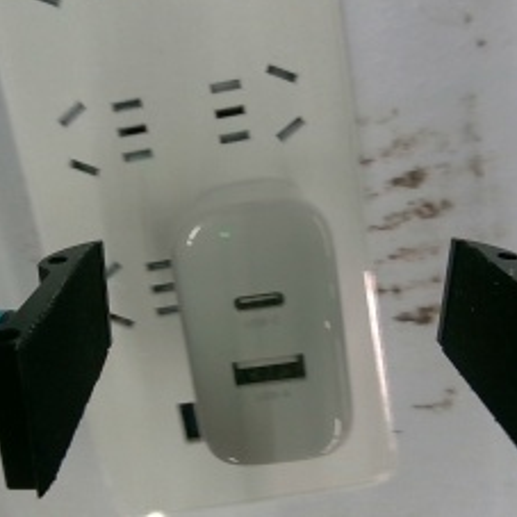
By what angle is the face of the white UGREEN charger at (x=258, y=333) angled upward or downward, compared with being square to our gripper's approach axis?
up by 7 degrees
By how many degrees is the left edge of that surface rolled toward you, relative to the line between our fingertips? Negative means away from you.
-2
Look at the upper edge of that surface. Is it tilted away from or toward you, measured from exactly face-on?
toward
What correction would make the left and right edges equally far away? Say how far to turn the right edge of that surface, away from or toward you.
turn it toward me by 2 degrees
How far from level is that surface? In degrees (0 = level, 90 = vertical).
1 degree
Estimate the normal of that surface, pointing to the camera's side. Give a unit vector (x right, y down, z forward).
(0.04, 0.21, -0.98)
